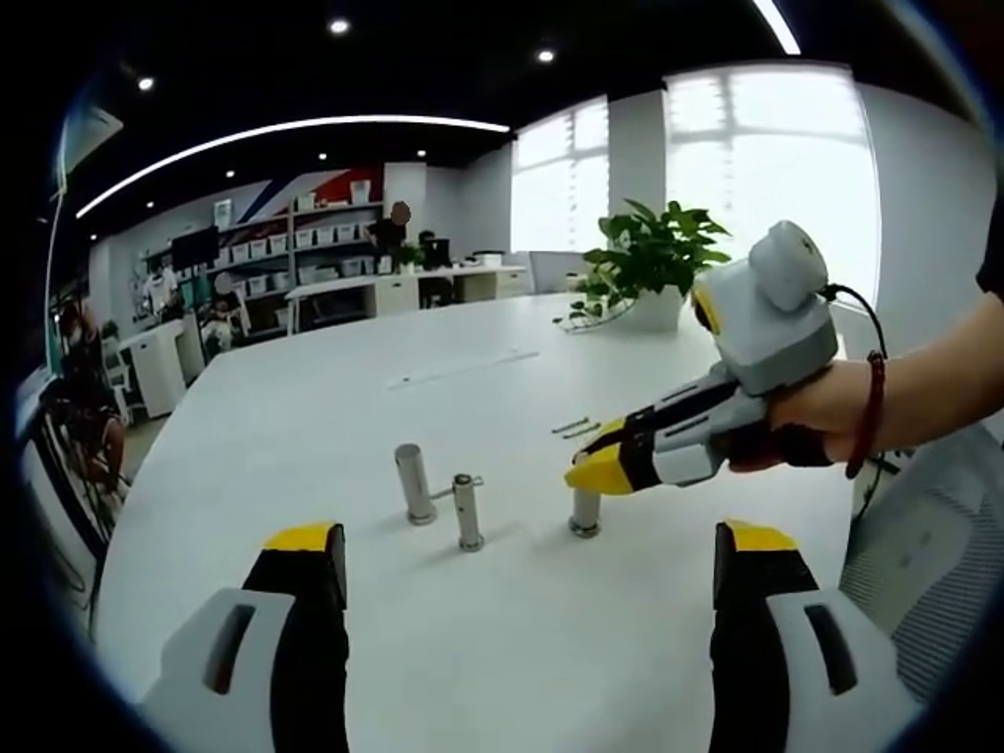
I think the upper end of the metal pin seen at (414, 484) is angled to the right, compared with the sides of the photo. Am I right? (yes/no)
No.
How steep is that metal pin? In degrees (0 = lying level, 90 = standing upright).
88°.
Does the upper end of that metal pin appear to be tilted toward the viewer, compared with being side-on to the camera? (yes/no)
Yes.
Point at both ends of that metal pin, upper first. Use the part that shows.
(405, 444) and (424, 524)
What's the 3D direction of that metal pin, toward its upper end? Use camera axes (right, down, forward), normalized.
(-0.02, -0.94, -0.35)
